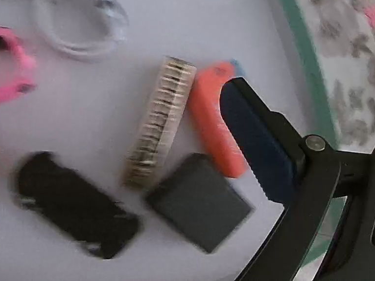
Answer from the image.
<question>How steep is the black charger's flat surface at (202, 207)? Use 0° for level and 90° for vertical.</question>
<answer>5 degrees</answer>
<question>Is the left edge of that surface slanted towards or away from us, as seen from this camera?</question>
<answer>Towards us</answer>
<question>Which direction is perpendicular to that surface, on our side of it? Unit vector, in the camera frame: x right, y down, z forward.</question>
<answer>(0.30, 0.05, -0.95)</answer>
